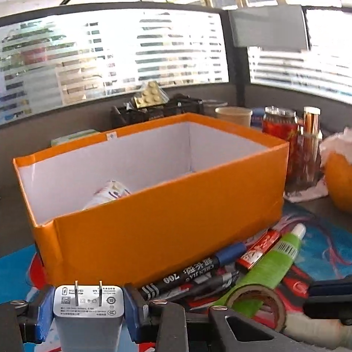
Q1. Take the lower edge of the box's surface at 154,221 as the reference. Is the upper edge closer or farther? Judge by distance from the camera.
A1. closer

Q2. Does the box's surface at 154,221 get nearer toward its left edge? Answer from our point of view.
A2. yes

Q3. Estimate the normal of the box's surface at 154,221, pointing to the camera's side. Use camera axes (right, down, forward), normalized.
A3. x=0.56, y=0.27, z=-0.78

